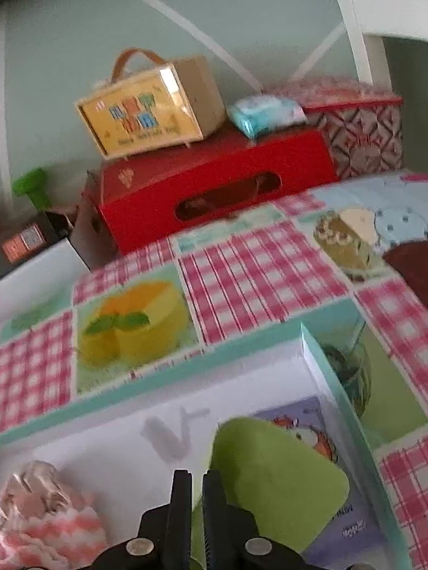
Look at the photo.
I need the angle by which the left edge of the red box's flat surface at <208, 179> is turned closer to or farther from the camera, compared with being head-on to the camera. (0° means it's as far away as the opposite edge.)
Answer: 7° closer to the camera
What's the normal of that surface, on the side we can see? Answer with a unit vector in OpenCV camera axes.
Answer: (0.13, 0.25, -0.96)
